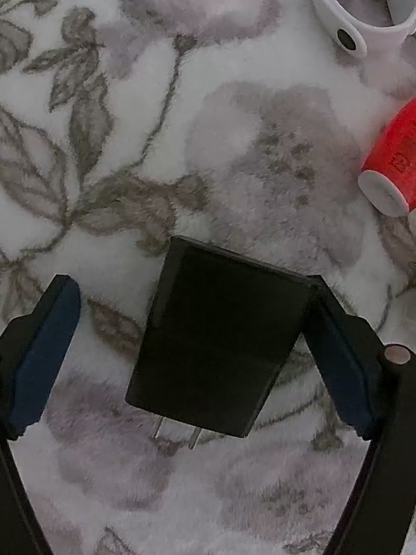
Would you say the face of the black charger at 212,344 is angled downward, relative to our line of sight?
yes
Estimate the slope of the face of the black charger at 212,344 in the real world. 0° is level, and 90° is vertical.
10°
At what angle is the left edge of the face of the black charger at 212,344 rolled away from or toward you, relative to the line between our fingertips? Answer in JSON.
{"direction": "away", "degrees": 6}
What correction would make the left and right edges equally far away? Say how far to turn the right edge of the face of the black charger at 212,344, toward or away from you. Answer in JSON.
{"turn": "away", "degrees": 1}
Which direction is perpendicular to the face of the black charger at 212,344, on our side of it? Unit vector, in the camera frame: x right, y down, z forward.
(-0.03, 0.25, -0.97)
